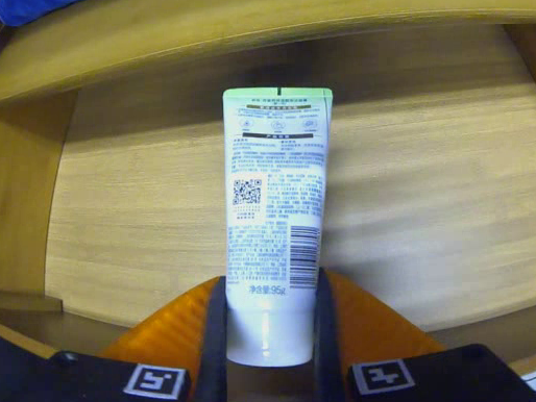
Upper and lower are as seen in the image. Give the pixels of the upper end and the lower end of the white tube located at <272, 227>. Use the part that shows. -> <278, 87> and <265, 365>
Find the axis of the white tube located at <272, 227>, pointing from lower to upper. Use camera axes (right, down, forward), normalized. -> [0.04, -1.00, -0.01]
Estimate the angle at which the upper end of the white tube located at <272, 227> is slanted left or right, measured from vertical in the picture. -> right by 3°
